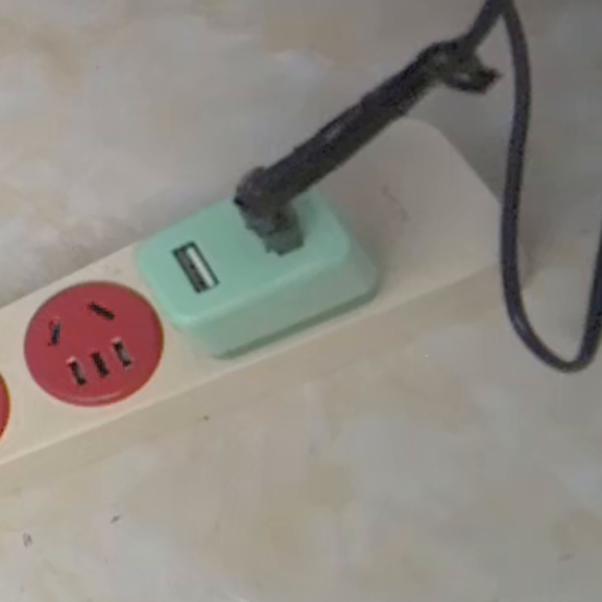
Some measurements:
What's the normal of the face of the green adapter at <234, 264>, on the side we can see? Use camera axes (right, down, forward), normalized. [-0.25, -0.34, -0.91]
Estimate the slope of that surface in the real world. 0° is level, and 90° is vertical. 7°
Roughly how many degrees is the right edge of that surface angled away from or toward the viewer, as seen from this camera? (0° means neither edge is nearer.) 18° toward
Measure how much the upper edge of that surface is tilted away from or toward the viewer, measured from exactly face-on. 22° away
